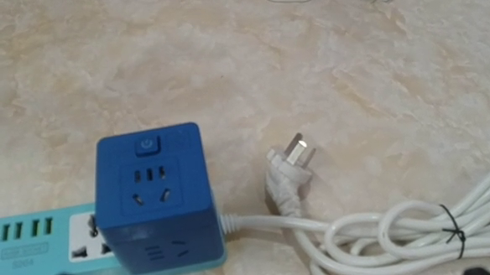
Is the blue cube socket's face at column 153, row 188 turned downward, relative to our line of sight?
no
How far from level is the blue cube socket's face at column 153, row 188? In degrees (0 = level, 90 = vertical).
2 deg
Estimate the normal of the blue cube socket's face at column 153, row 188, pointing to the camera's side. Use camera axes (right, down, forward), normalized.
(-0.02, -0.63, -0.77)
